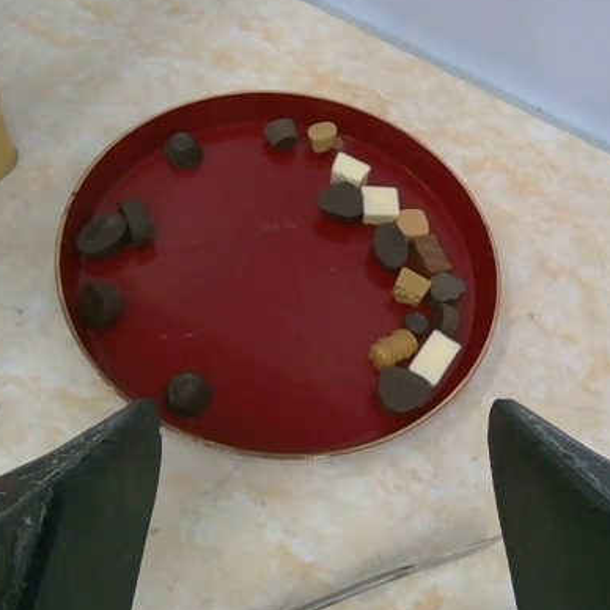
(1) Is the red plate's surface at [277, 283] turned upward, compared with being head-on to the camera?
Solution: yes
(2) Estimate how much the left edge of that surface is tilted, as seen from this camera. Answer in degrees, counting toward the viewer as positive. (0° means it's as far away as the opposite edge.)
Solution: 5
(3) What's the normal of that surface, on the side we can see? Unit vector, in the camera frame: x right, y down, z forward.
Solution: (0.11, -0.51, -0.85)
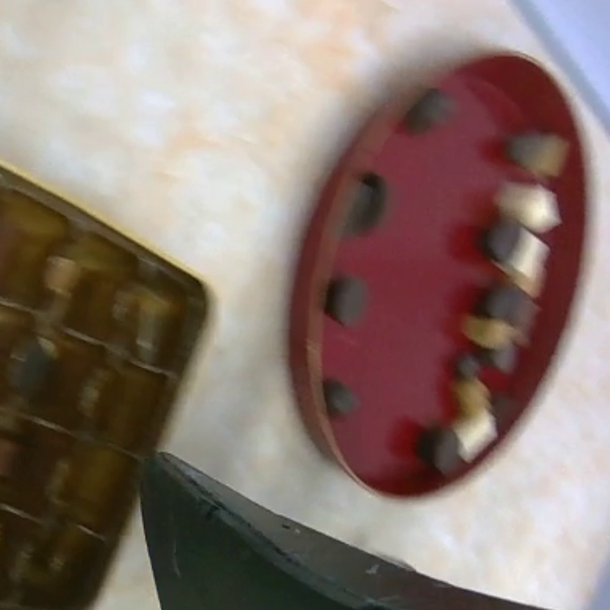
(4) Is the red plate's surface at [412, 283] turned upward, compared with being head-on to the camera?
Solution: no
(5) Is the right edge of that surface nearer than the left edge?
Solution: no
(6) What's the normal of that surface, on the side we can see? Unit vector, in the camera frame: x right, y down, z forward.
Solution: (0.79, 0.14, -0.60)
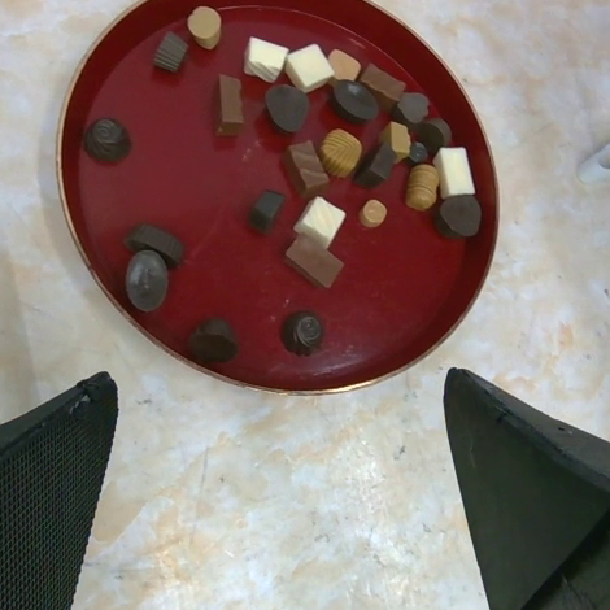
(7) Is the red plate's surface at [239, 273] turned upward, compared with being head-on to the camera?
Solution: yes
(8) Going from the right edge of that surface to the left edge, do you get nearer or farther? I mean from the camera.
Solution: nearer
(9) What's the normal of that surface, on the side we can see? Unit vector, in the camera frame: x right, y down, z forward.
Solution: (0.28, -0.21, -0.94)
